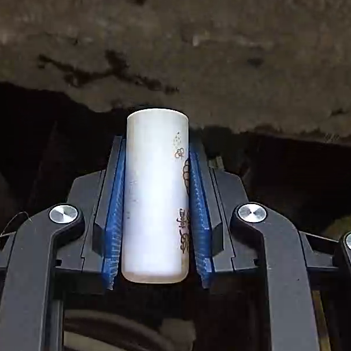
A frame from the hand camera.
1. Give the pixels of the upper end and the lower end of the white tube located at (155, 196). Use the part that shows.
(157, 108) and (153, 283)
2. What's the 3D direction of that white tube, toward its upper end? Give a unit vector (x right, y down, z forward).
[0.00, -0.97, 0.24]
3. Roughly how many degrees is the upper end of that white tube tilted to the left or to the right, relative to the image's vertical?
Right by 1°
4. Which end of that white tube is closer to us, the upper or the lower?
Lower
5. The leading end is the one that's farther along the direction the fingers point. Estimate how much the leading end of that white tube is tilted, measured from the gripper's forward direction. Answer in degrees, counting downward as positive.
-43
